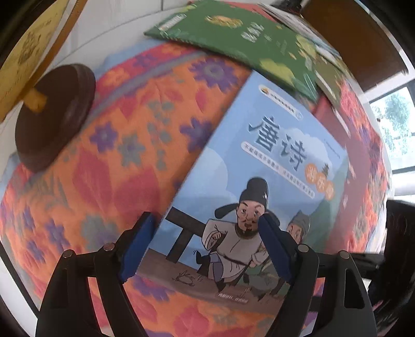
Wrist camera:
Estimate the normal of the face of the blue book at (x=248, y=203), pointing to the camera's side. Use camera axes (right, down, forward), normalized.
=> [0.16, -0.16, -0.97]
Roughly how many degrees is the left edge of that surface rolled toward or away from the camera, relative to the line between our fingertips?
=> 8 deg toward
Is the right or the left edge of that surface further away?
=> right
